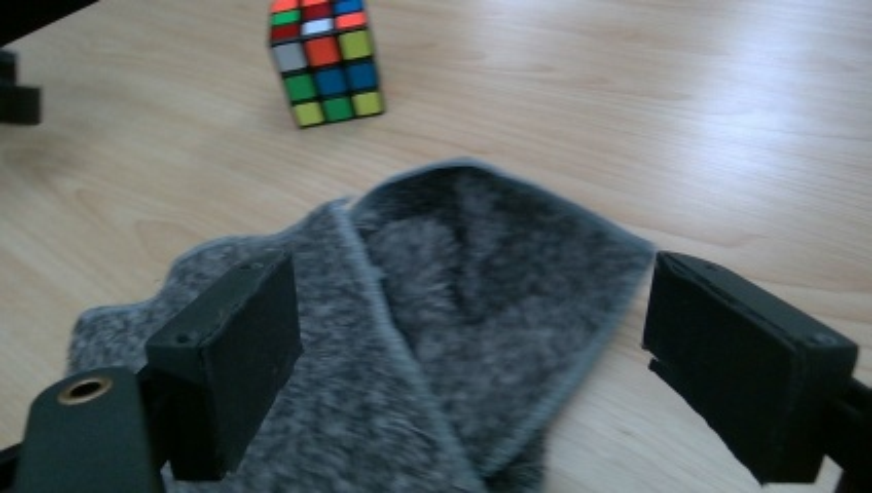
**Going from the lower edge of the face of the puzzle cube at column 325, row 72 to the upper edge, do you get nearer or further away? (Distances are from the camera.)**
Nearer

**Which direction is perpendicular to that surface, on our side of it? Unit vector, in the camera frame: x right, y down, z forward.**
(0.14, 0.66, -0.74)

